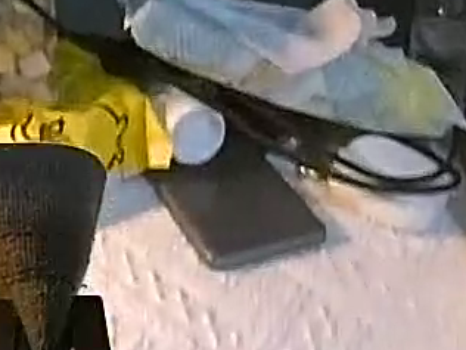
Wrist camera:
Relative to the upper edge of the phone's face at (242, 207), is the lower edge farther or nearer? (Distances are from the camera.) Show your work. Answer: Normal (right, down, forward): x=0.08, y=-0.80, z=-0.60
Result: nearer
